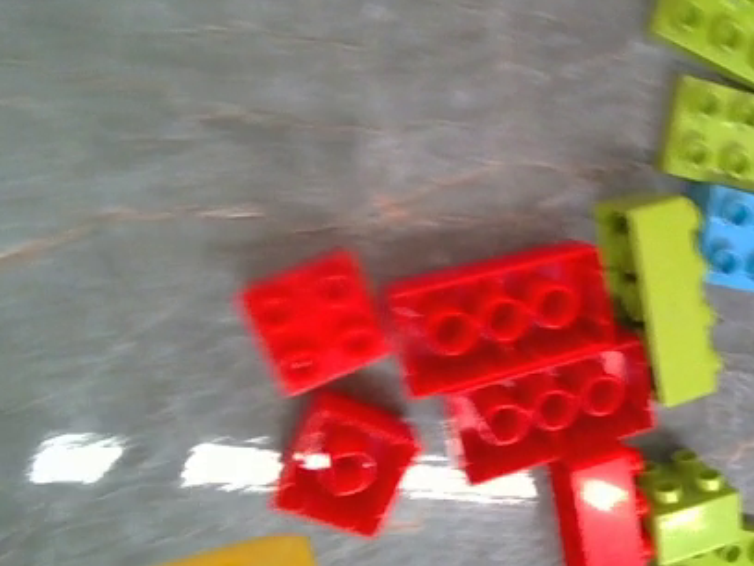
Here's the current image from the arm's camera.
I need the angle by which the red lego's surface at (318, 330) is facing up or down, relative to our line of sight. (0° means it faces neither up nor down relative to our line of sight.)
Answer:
13° down
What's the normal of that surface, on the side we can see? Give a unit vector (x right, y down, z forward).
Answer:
(0.09, 0.16, -0.98)
